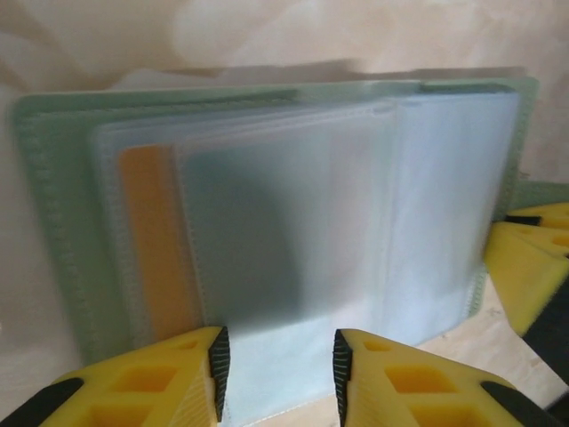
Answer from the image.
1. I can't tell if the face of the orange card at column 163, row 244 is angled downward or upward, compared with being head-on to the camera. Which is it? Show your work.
Normal (right, down, forward): (0.36, 0.34, -0.87)
Result: down
